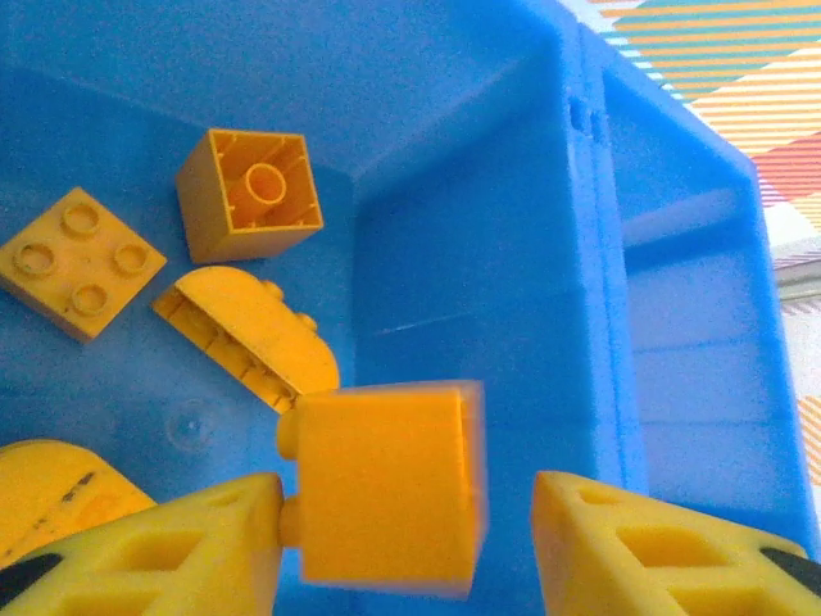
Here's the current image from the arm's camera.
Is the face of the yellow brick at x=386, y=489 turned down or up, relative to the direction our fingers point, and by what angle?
31 degrees up
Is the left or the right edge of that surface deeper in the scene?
left
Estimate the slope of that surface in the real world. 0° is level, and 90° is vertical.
46 degrees
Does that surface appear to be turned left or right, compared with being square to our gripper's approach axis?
left
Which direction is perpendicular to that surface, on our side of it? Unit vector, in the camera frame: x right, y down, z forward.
x=-0.12, y=-0.10, z=-0.99
